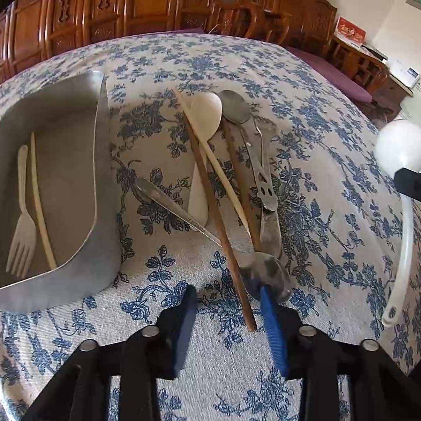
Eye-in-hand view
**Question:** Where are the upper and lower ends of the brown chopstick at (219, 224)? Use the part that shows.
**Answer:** (185, 116) and (253, 331)

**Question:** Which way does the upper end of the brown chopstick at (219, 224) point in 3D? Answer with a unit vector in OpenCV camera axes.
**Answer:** (-0.26, -0.83, 0.49)

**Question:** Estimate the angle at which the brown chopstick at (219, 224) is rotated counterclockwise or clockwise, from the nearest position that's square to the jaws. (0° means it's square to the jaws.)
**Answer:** counterclockwise by 21°

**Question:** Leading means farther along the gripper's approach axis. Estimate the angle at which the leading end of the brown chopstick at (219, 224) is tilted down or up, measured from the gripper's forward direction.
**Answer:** up by 52°

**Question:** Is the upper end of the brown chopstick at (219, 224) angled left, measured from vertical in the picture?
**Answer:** yep

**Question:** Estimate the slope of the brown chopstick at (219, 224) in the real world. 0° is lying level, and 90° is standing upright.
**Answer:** 1°

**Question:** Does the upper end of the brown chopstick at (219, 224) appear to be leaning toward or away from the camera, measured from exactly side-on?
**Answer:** away from the camera

